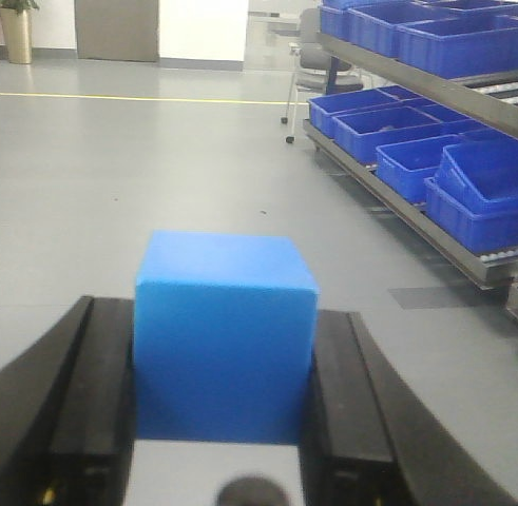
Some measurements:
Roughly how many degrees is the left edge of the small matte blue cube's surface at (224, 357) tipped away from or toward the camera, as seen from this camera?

1 degree toward

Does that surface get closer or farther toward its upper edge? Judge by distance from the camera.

Closer

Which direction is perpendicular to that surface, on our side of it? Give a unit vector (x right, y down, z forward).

[0.08, 0.48, -0.88]

